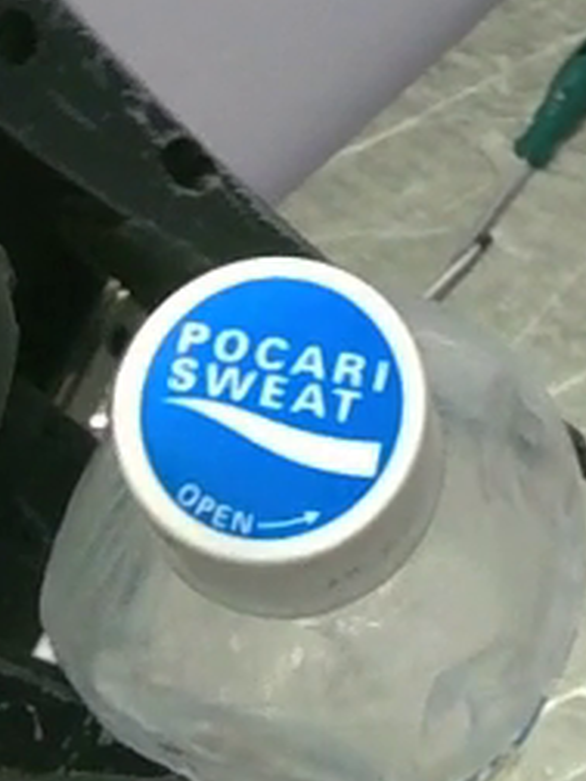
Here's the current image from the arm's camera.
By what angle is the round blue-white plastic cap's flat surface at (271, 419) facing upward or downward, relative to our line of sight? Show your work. Normal (right, down, forward): x=-0.05, y=-0.23, z=-0.97
Result: Up by 12 degrees.
